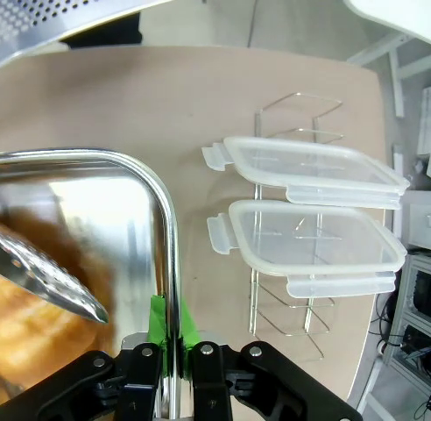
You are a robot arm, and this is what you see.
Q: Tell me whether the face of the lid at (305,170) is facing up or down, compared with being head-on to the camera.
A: Up
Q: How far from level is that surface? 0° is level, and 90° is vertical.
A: 68 deg
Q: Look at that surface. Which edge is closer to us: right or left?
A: Left
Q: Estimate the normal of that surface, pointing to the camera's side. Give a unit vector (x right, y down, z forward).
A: (0.12, -0.89, -0.43)
